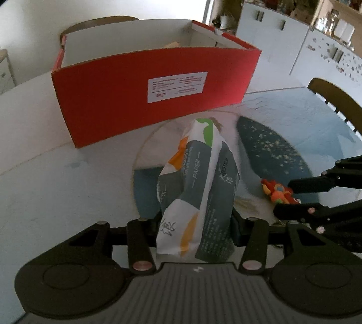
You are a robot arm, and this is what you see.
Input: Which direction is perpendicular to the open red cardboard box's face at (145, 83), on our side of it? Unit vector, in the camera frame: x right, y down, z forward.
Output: x=0.47, y=0.76, z=-0.46
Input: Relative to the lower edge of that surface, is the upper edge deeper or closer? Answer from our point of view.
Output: closer
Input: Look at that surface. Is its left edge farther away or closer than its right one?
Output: closer
